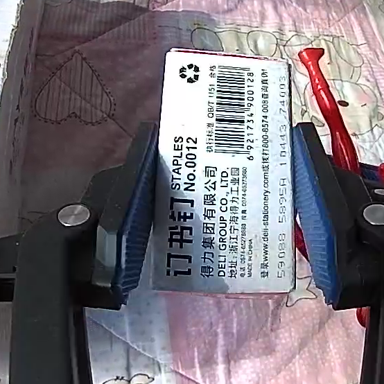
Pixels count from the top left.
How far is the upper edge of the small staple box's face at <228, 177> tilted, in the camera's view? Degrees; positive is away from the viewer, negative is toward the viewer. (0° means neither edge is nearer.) 7
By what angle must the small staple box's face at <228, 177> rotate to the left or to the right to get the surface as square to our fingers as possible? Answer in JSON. {"turn": "left", "degrees": 8}
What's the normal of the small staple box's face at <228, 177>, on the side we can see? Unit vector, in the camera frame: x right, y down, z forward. [0.04, -0.09, -1.00]
